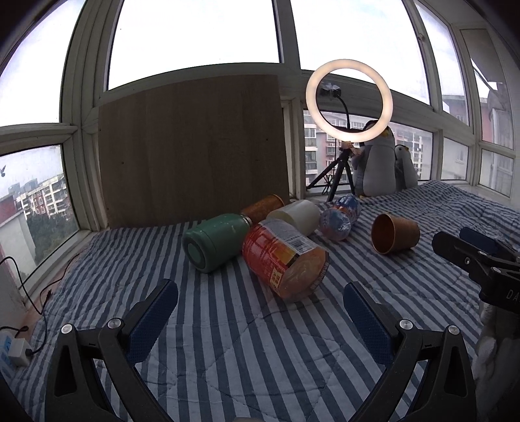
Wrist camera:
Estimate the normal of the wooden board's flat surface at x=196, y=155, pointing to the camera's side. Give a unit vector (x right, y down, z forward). (0.18, 0.20, -0.96)
